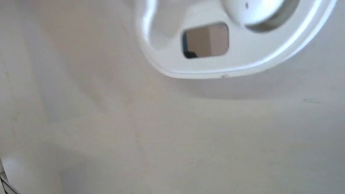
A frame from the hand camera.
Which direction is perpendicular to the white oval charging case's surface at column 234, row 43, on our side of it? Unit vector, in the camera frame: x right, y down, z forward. (-0.61, 0.21, -0.77)
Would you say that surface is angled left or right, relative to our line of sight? left
